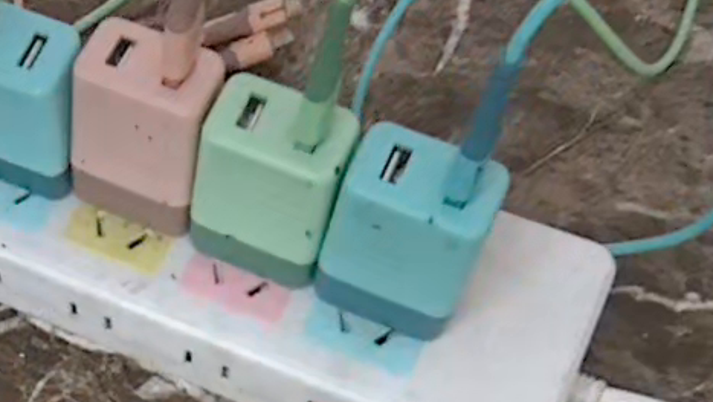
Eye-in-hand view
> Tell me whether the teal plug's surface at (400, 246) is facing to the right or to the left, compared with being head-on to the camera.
Left.
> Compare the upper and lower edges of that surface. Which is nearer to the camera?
Upper.
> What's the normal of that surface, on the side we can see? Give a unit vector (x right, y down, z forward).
x=-0.32, y=0.64, z=-0.70
